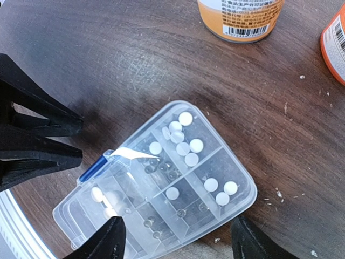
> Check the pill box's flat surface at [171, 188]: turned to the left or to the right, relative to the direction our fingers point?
left
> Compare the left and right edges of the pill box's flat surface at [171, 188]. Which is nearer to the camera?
right
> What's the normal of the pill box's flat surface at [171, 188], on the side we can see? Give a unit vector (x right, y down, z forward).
x=-0.26, y=-0.09, z=-0.96
